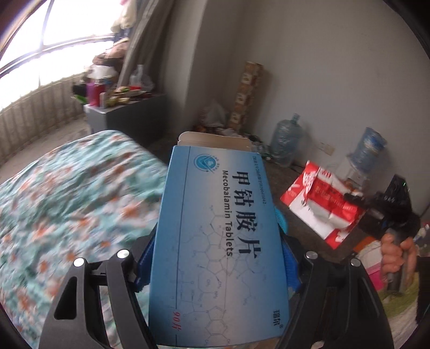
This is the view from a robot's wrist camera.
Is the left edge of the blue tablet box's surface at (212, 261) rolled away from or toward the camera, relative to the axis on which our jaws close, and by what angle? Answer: 5 deg toward
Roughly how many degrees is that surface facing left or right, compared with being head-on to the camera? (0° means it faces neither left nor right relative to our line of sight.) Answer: 5 deg right
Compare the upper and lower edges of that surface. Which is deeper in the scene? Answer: upper
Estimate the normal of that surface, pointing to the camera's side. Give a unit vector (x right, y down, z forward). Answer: x=0.10, y=-0.66, z=-0.74
